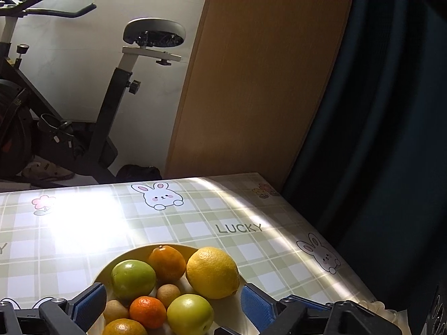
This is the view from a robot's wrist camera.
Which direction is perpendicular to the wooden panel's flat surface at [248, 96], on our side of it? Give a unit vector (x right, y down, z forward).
[0.05, 0.45, -0.89]
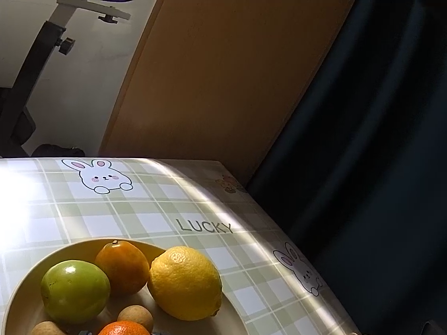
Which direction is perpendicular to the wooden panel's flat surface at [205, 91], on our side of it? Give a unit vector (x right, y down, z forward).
[0.19, 0.49, -0.85]
